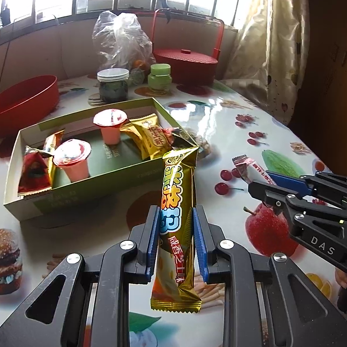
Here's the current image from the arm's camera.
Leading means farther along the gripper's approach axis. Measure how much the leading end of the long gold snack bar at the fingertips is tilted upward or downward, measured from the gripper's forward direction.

40° up.

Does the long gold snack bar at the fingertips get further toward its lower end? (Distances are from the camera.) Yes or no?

No.

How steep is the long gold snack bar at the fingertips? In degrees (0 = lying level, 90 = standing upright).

9°.

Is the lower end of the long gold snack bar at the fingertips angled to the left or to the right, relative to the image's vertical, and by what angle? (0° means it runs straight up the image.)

4° left.

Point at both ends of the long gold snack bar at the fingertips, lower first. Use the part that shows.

(170, 311) and (180, 146)

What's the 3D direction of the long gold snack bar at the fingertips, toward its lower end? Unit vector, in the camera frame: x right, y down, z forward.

[-0.07, 0.84, -0.54]

